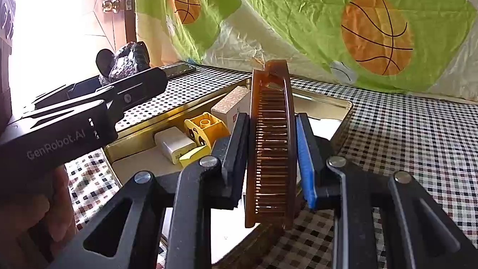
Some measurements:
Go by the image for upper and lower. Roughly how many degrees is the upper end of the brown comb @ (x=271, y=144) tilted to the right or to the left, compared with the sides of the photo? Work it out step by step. Ends: upper (x=273, y=59); lower (x=269, y=228)
Result: to the right by 1°
